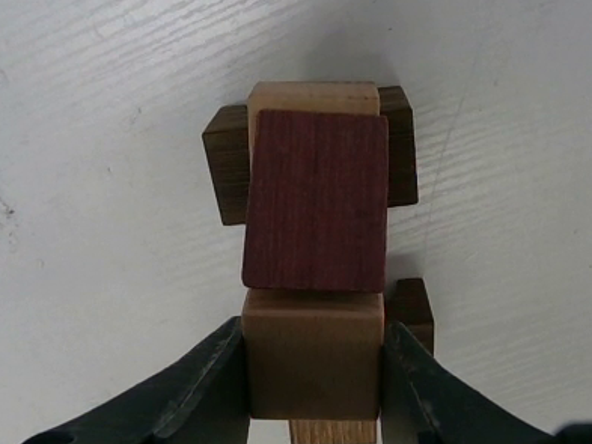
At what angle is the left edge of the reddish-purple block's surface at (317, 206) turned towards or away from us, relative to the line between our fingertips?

towards by 1 deg

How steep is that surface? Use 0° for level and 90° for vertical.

44 deg

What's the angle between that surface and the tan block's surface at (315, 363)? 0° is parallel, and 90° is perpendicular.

43 deg

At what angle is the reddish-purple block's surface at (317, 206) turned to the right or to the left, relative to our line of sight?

left by 1 deg

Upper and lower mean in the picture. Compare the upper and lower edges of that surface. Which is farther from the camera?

upper

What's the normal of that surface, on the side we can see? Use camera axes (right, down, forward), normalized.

x=-0.05, y=-0.33, z=-0.94

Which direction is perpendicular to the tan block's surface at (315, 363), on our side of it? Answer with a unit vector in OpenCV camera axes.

x=-0.08, y=0.39, z=-0.92

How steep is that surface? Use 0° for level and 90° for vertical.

1 deg

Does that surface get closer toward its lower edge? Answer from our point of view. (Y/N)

N

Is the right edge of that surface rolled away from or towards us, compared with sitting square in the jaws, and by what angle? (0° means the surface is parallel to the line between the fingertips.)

towards by 1 deg

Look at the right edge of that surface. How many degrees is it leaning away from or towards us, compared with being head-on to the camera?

towards by 3 deg

